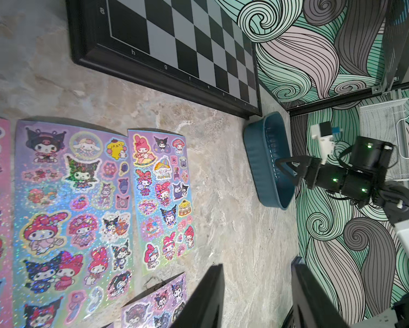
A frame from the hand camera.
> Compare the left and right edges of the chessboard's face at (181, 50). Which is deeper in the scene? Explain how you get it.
Normal (right, down, forward): (0.71, -0.11, -0.69)
Result: The right edge
